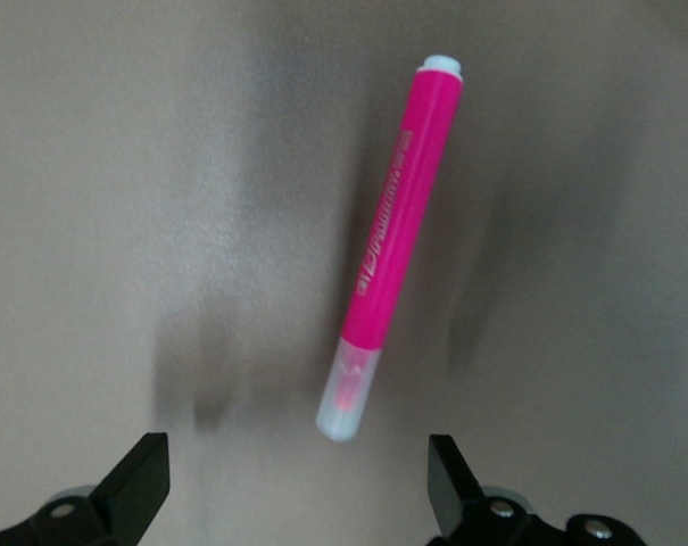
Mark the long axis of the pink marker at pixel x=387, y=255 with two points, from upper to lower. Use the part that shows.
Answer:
x=447, y=57 and x=330, y=439
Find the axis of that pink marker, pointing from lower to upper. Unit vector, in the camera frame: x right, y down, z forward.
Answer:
[0.27, -0.94, -0.21]
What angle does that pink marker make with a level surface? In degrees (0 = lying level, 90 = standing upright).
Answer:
3°
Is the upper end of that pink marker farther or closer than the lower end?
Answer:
closer
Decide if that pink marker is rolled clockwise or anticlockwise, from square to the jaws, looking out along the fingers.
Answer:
clockwise
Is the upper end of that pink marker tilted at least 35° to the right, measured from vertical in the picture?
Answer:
no
